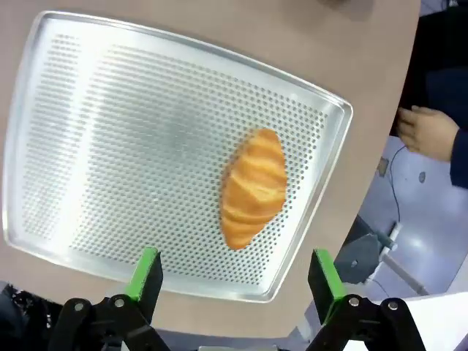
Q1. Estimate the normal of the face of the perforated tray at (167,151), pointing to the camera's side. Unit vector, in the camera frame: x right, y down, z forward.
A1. [0.18, 0.27, -0.94]

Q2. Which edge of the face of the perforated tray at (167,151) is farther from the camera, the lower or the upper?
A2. Lower.

